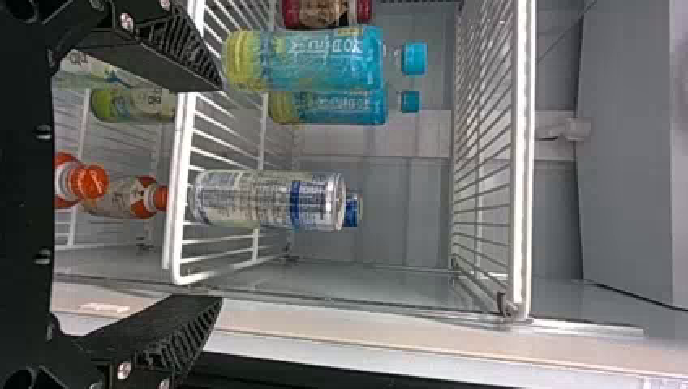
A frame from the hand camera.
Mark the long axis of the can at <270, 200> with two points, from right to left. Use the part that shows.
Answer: <345, 203> and <189, 197>
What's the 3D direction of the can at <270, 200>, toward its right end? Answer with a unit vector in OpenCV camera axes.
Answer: [0.98, 0.03, -0.19]
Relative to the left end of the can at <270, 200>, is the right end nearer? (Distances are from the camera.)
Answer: yes
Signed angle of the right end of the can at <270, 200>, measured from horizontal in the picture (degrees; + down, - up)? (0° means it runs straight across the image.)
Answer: 2
